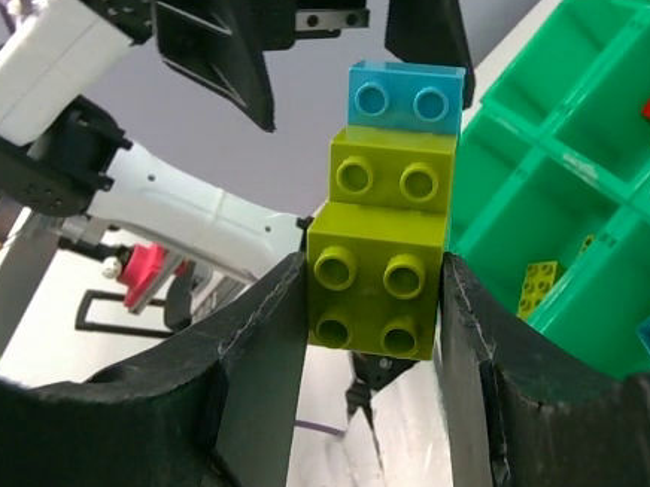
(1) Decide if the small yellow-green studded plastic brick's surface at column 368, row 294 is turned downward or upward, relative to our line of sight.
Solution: down
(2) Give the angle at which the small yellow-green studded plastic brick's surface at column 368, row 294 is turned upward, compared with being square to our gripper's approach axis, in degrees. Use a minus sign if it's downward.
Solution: 31
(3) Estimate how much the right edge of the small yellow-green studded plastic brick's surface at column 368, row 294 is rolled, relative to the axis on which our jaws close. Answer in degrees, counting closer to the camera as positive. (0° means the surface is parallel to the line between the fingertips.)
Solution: 4
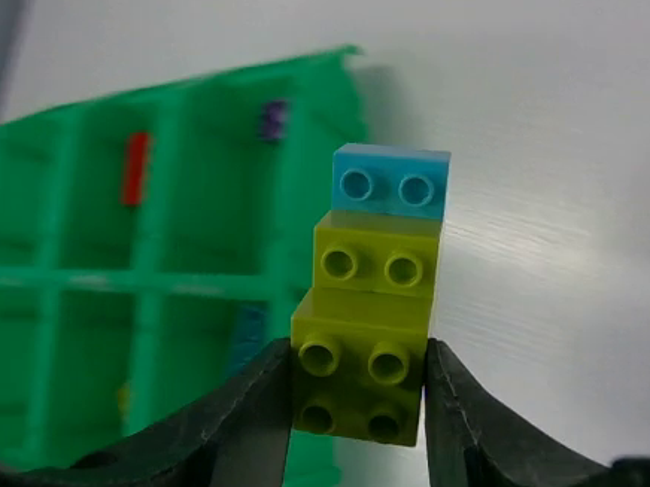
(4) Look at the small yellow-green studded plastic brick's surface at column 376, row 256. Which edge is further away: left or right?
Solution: left
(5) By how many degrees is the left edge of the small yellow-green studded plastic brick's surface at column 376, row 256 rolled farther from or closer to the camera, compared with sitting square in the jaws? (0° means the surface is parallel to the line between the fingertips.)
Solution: farther by 8 degrees
